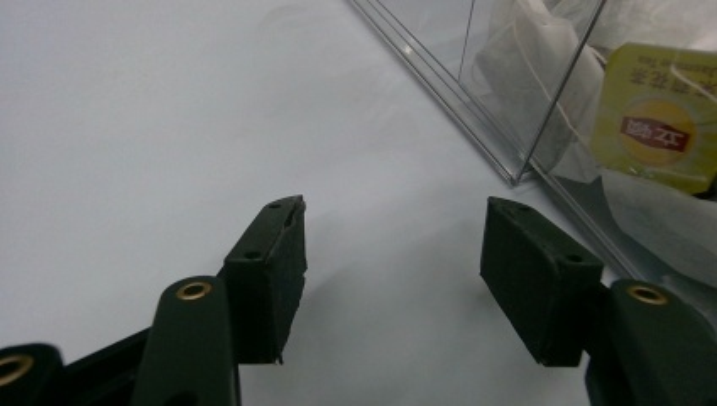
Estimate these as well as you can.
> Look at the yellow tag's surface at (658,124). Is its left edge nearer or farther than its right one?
farther
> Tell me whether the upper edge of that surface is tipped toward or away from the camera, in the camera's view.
toward
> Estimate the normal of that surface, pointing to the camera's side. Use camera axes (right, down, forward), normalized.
(-0.89, 0.34, -0.30)
